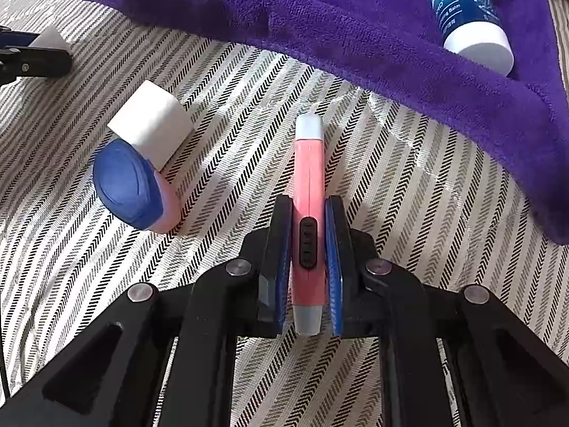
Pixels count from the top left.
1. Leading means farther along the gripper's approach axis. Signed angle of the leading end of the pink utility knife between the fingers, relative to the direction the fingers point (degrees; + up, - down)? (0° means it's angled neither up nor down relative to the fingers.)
46
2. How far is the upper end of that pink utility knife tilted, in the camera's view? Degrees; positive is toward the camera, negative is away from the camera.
-12
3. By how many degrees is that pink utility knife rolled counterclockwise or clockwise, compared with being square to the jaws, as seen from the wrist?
0°
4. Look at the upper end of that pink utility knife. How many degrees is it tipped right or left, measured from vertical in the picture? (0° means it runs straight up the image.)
0°
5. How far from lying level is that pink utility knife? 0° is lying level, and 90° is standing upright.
1°
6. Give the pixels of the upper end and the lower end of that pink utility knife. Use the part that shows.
(309,114) and (308,336)
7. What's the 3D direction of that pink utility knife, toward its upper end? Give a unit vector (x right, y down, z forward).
x=0.03, y=-0.97, z=0.22
